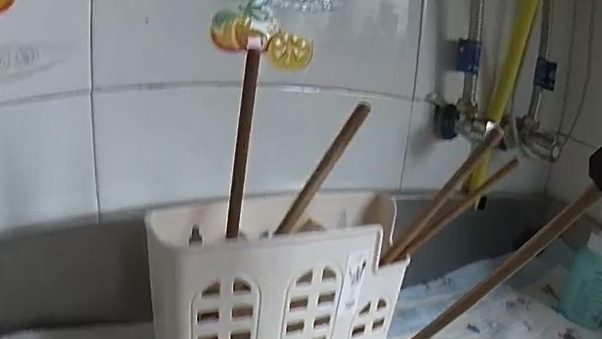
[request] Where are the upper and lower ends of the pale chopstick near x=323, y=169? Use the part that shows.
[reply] x=367, y=103 and x=279, y=236
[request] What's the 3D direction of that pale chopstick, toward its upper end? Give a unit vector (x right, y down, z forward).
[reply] (0.53, -0.84, -0.13)
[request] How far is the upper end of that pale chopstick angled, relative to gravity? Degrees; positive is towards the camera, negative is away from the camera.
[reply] -7
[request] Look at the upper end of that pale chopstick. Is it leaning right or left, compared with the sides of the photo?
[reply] right
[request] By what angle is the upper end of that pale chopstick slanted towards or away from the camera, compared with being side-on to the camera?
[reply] 6 degrees towards
